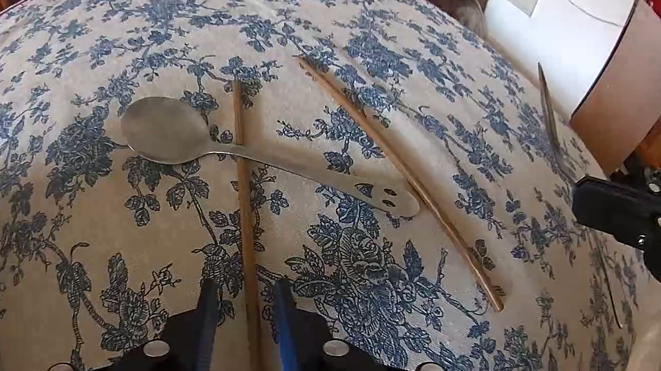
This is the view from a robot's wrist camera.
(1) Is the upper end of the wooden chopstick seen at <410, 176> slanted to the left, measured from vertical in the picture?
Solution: Yes
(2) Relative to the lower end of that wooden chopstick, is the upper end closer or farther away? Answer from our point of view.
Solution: Farther away
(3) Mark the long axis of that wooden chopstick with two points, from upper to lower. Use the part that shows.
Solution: <298, 57> and <501, 311>
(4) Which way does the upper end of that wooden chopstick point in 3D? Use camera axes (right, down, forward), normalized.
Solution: x=-0.56, y=-0.75, z=0.35
